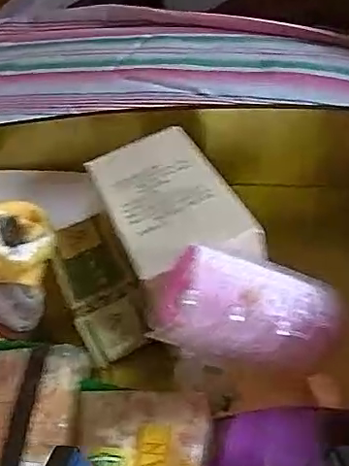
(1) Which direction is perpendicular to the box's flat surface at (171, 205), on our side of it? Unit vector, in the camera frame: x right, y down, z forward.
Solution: [-0.22, -0.73, -0.65]
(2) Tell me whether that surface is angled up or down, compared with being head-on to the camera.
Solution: up
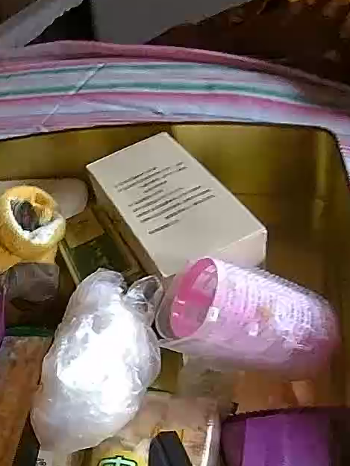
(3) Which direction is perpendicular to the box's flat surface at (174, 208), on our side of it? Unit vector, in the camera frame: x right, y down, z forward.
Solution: [-0.14, -0.70, -0.70]
